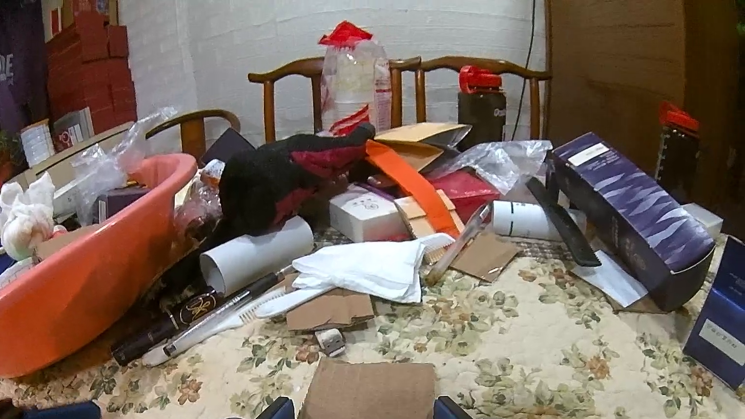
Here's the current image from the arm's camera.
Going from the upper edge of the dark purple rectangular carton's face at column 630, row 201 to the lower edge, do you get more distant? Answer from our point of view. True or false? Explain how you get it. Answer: Normal (right, down, forward): x=-0.56, y=-0.64, z=-0.53
Result: False.
